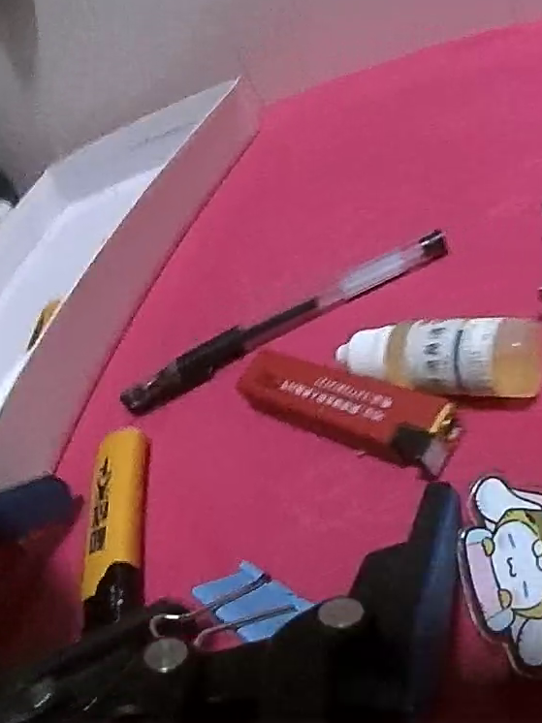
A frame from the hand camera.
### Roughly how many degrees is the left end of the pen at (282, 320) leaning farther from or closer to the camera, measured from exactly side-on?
Farther from the camera by 18 deg

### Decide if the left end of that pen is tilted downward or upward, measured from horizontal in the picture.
Downward

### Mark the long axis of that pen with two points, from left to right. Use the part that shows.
(124, 407) and (446, 240)

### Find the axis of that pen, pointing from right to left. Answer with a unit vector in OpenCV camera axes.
[-0.85, 0.42, 0.32]

